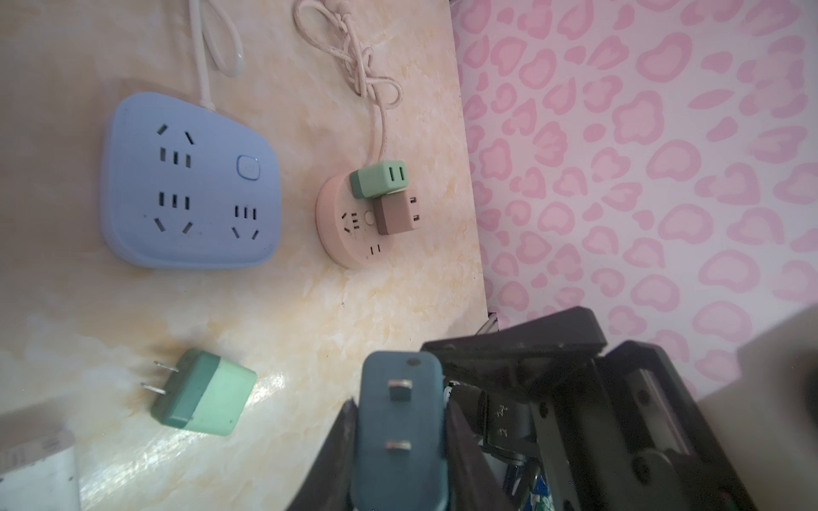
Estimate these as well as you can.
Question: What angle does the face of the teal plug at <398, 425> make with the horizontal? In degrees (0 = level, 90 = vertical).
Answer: 60 deg.

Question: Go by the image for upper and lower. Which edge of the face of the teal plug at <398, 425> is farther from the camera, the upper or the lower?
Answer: The upper edge.

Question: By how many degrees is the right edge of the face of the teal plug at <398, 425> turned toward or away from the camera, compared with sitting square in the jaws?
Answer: 1 deg toward the camera.

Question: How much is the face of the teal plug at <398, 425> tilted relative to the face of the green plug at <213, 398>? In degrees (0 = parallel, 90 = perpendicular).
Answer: 63 deg.

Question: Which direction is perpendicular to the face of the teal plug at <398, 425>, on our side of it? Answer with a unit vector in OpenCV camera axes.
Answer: [0.01, -0.62, -0.79]

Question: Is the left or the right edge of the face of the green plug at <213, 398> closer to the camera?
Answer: The left edge.

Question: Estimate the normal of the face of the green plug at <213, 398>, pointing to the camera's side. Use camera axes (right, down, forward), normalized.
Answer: [0.85, -0.05, -0.53]

